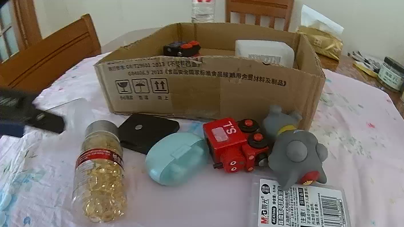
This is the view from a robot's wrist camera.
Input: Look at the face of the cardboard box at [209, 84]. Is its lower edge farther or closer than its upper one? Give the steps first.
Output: Normal (right, down, forward): x=-0.29, y=0.55, z=-0.79
Result: Farther
